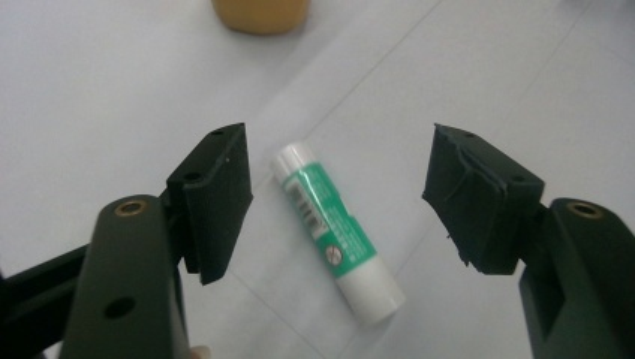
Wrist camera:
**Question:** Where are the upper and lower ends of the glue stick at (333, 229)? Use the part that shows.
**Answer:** (283, 148) and (387, 316)

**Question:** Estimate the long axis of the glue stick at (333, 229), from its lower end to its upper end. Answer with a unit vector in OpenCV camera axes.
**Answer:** (-0.52, -0.82, 0.25)

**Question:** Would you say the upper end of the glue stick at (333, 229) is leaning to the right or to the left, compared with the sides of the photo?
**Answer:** left

